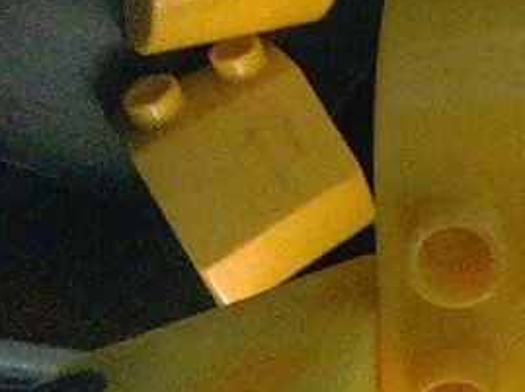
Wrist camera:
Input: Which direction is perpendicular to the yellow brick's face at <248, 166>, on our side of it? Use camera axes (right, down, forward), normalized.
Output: [0.03, -0.06, -1.00]
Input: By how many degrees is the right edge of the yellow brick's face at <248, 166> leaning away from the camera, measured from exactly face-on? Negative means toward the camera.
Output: 1
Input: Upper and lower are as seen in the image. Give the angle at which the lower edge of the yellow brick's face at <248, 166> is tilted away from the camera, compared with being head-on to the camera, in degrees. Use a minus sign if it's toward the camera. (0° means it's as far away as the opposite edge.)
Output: -6
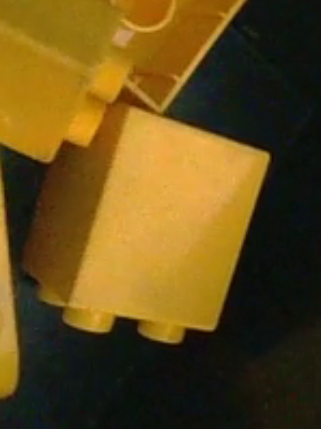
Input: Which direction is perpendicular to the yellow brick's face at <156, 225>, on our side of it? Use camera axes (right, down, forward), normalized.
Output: [0.35, 0.19, -0.92]
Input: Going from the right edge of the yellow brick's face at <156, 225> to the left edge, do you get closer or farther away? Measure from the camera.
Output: Closer
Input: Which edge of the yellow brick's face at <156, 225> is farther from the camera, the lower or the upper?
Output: The lower edge
